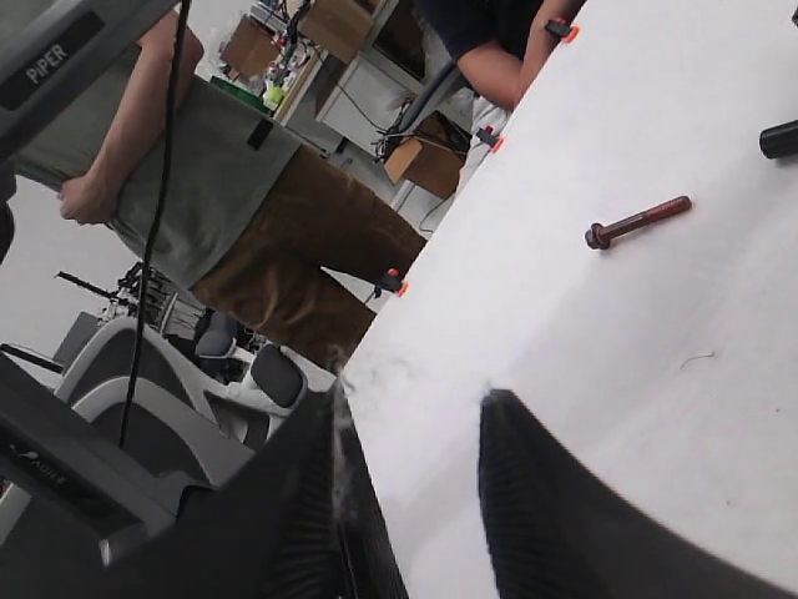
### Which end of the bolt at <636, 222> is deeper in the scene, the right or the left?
Left.

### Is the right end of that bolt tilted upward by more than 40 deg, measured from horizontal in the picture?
No.

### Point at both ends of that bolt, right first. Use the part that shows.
<690, 200> and <586, 242>

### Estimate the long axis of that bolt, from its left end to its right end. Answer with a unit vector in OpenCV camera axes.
[0.65, -0.28, -0.71]

